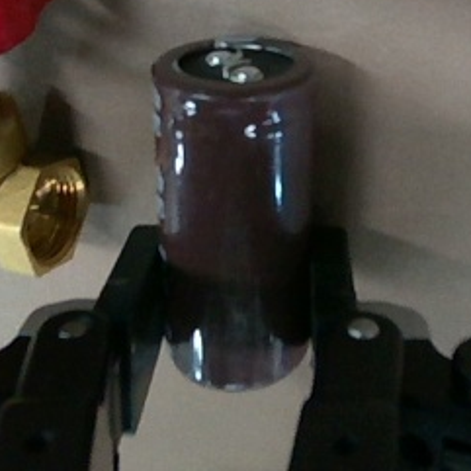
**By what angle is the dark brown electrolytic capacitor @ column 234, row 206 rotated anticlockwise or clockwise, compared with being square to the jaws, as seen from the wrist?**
0 degrees

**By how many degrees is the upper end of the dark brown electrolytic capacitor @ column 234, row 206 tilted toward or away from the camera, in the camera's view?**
30 degrees toward

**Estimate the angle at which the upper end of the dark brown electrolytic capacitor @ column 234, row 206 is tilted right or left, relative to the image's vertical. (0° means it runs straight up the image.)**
3 degrees left

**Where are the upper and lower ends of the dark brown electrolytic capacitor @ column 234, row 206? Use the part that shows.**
column 226, row 41 and column 242, row 388

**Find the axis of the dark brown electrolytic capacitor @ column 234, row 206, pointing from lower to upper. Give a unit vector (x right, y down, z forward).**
[-0.05, -0.86, -0.51]

